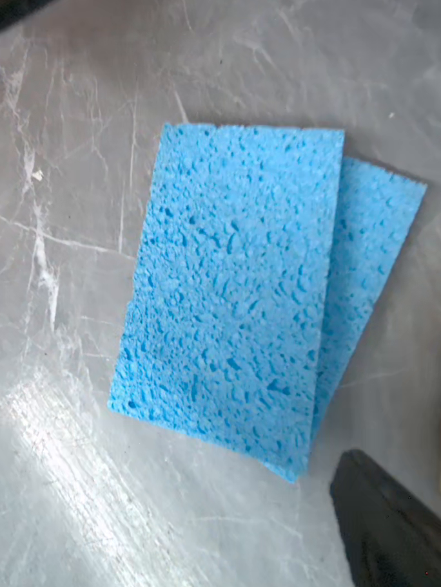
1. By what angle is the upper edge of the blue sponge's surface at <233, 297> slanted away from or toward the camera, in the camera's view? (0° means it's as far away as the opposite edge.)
8° away from the camera
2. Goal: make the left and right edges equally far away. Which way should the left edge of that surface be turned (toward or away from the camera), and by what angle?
turn it 7° toward the camera
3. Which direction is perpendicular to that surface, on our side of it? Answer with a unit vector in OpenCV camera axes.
(-0.15, -0.14, -0.98)
